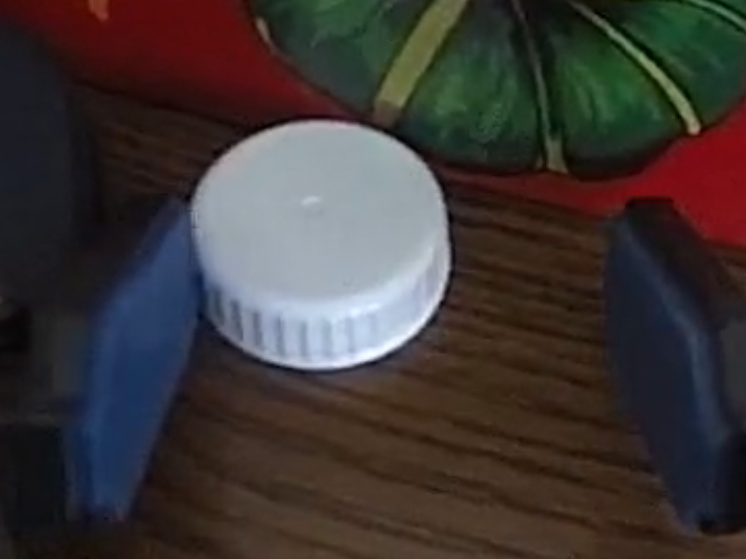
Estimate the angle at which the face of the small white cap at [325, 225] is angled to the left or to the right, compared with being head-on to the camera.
left by 2°

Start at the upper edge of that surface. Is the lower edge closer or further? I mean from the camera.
closer

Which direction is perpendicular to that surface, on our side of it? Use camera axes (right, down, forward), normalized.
[0.00, -0.55, -0.83]

